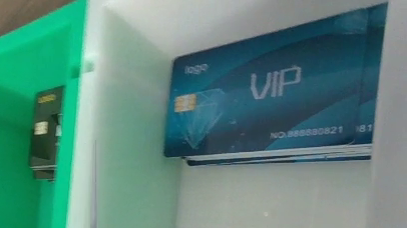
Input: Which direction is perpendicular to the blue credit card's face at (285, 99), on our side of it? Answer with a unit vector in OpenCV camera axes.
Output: x=-0.43, y=-0.29, z=-0.86
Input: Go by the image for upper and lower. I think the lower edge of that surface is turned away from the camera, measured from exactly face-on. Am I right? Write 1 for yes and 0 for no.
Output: 0
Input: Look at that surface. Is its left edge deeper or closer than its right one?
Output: Deeper
